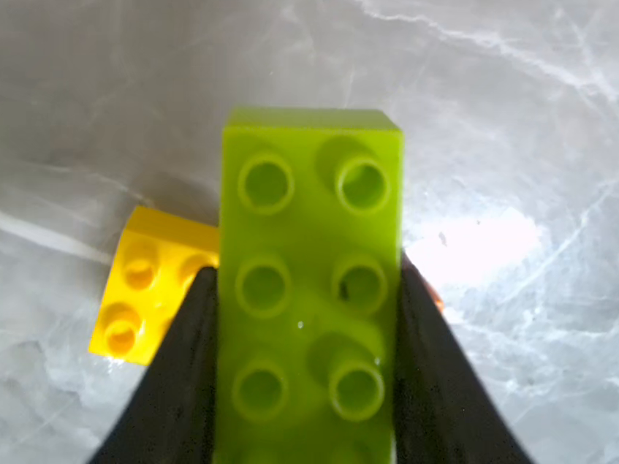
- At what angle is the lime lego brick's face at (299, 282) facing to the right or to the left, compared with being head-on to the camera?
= 2° to the right
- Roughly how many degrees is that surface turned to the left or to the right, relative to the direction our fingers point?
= 3° to the right
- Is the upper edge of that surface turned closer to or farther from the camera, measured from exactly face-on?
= closer to the camera
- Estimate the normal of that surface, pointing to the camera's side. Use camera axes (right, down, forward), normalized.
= [0.05, 0.33, -0.94]
